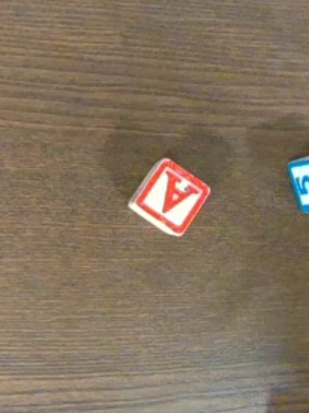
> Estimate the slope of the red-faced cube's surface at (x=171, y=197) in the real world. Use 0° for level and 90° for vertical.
1°
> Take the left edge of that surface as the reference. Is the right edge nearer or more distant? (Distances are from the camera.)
more distant
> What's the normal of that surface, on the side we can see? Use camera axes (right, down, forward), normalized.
x=0.13, y=-0.02, z=-0.99
